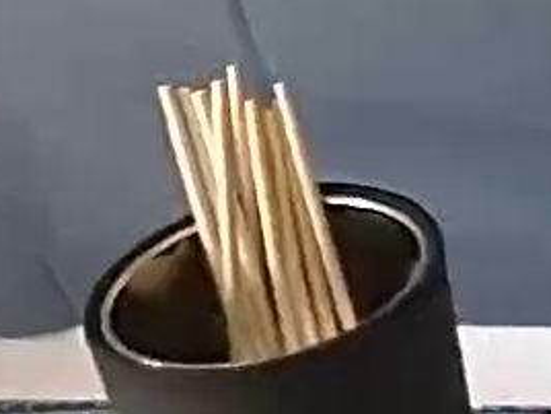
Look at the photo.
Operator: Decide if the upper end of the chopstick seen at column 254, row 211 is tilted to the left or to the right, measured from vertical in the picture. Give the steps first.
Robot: Ends: upper column 208, row 71; lower column 301, row 351
Result: To the left
